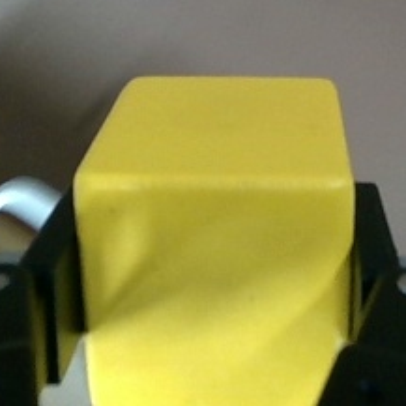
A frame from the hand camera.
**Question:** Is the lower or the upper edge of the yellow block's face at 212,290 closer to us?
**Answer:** Upper

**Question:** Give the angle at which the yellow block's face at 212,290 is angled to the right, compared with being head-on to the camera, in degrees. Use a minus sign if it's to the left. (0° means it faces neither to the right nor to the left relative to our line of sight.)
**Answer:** -6

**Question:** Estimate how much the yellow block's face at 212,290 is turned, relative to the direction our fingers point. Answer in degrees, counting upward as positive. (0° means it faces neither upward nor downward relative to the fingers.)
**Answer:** -1

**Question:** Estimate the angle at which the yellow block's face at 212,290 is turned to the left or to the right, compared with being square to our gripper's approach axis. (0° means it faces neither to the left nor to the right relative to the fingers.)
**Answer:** 2 degrees left

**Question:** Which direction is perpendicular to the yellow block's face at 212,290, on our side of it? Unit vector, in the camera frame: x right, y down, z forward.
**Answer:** (-0.11, 0.45, -0.89)

